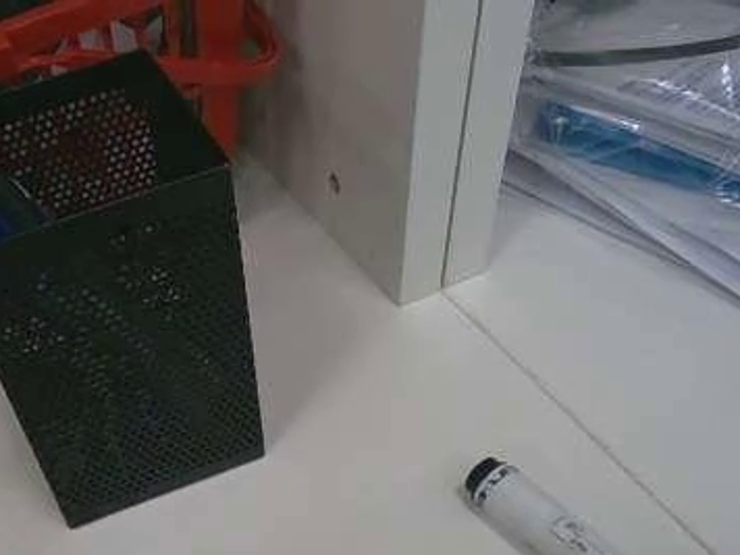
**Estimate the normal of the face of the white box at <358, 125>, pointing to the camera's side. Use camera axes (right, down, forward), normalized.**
(-0.84, 0.35, -0.42)

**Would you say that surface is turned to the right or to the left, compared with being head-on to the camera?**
left

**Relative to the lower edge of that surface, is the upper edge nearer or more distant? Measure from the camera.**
nearer

